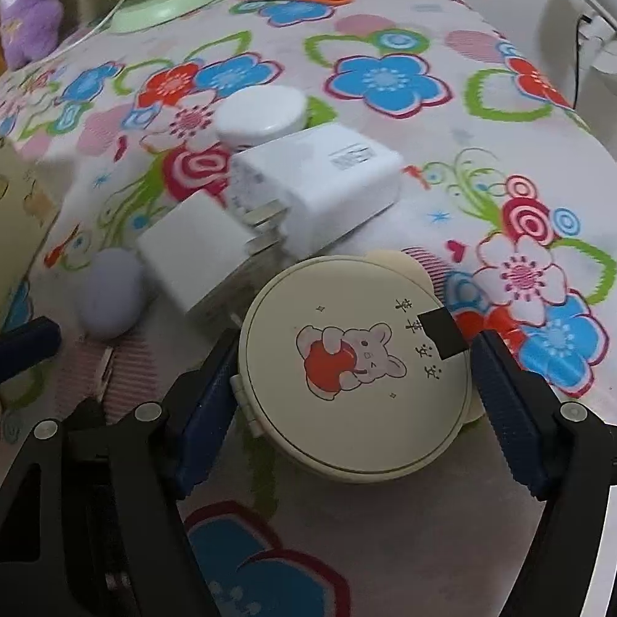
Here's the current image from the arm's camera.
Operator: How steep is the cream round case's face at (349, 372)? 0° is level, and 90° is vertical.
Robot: 16°
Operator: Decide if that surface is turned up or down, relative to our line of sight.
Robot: up
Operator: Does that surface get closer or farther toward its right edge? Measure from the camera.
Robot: farther
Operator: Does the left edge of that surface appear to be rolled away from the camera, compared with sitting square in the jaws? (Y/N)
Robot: N
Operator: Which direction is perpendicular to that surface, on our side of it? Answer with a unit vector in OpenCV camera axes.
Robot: x=0.14, y=-0.45, z=-0.88
